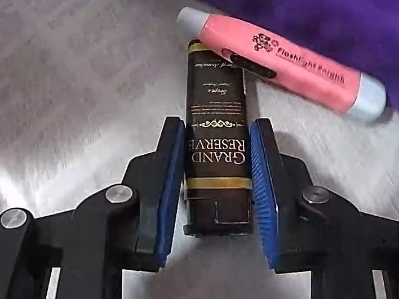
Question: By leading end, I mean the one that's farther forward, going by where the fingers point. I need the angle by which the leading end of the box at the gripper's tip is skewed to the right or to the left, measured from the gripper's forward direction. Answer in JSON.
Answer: {"direction": "left", "degrees": 2}

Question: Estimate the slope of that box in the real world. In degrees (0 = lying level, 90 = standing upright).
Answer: 3 degrees

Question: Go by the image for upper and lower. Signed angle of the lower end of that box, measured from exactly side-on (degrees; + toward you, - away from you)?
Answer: 25

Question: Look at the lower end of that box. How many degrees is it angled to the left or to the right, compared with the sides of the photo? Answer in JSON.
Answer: {"direction": "right", "degrees": 1}

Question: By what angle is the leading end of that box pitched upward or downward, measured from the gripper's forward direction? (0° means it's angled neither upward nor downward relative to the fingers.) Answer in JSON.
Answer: {"direction": "up", "degrees": 36}

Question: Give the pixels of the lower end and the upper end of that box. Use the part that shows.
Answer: [218, 235] and [213, 39]

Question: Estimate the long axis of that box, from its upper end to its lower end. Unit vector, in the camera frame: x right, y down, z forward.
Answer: x=0.00, y=0.93, z=-0.36

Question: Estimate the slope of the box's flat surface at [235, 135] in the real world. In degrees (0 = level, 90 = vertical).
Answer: 4 degrees

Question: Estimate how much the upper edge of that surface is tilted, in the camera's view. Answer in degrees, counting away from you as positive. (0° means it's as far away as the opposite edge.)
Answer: 24

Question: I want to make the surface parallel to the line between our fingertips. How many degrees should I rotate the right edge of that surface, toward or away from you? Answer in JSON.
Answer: {"turn": "toward", "degrees": 3}

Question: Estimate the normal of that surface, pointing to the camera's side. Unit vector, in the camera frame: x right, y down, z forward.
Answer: x=0.01, y=-0.36, z=-0.93

